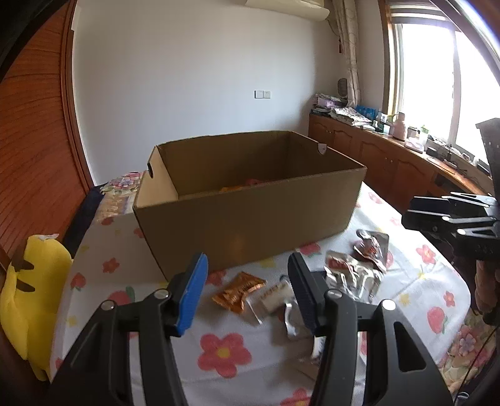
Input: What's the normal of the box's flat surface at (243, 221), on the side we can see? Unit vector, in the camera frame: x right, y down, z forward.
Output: (0.34, 0.55, -0.76)
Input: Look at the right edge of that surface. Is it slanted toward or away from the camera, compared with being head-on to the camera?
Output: Away from the camera
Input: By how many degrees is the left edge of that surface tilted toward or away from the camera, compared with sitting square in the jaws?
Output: 19° toward the camera
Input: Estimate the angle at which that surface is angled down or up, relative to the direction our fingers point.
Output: 22° down
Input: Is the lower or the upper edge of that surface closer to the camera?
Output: The upper edge
